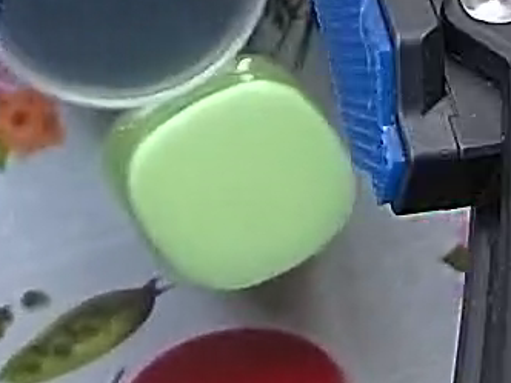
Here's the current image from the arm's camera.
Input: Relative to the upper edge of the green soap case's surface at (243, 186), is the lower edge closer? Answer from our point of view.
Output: no
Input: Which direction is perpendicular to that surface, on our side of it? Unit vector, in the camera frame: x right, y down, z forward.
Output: x=0.17, y=0.20, z=-0.97
